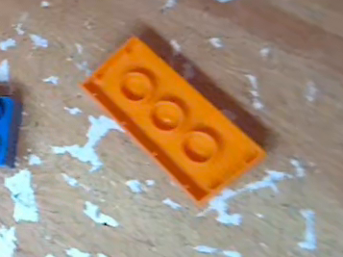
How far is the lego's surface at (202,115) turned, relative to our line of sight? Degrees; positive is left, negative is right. 5
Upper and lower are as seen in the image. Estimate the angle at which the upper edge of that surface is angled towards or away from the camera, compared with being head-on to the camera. away by 7 deg
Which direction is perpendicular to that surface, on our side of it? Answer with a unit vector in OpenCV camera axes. (-0.11, -0.11, -0.99)
